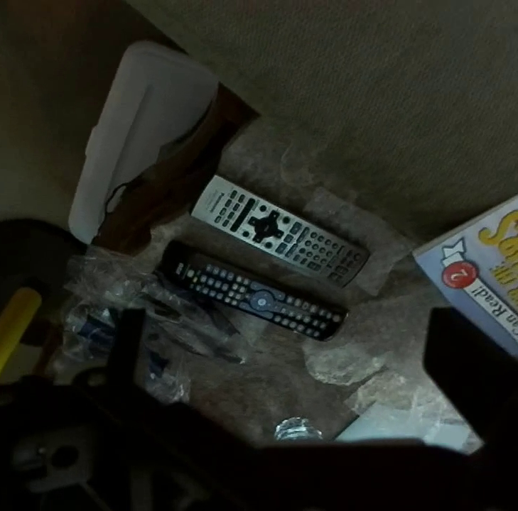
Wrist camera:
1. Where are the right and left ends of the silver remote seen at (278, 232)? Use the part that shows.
(358, 274) and (201, 192)
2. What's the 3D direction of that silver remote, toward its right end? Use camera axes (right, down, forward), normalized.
[0.82, 0.41, 0.39]
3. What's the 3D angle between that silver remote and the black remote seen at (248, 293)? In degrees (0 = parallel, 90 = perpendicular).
6°
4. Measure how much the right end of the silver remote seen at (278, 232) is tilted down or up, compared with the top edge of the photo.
28° down
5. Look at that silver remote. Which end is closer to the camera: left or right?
The left end
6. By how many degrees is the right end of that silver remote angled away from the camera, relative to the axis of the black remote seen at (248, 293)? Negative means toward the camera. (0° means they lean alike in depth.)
6
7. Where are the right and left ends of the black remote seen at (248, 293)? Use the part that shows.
(338, 331) and (162, 257)
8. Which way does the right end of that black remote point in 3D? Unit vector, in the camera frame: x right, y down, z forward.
[0.87, 0.38, 0.30]
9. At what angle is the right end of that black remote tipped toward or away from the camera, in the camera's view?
19° away from the camera
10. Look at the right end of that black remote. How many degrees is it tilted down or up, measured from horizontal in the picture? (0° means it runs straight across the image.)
23° down
